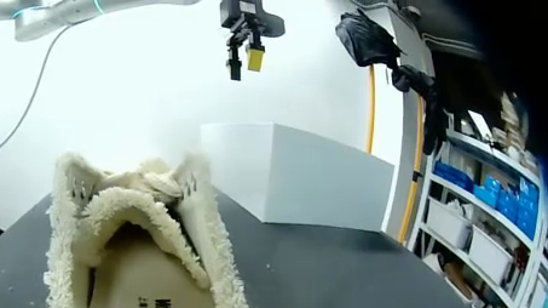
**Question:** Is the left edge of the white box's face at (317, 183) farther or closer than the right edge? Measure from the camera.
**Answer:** Closer.

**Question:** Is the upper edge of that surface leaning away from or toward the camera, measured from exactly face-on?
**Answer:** Toward the camera.

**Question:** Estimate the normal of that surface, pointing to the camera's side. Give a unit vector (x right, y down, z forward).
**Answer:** (0.49, 0.11, -0.87)

